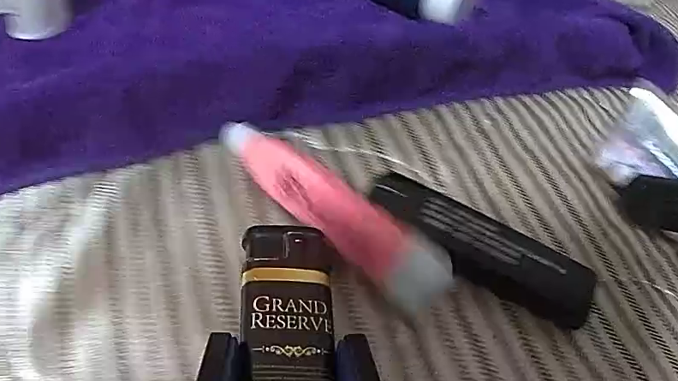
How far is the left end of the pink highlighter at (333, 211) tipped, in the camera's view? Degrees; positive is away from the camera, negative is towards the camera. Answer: 27
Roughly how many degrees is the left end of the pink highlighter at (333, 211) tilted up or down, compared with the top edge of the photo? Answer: Up by 38°
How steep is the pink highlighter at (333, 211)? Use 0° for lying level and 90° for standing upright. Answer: 2°
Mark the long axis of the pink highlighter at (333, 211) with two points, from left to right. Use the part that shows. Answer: (223, 127) and (442, 296)
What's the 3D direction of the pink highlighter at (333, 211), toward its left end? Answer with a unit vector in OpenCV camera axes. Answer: [-0.72, -0.54, 0.43]
